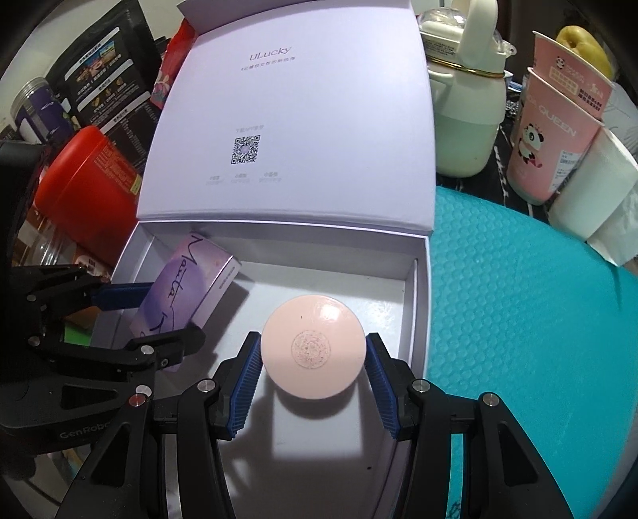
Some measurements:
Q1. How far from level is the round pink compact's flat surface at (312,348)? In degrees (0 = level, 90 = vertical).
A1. 8°

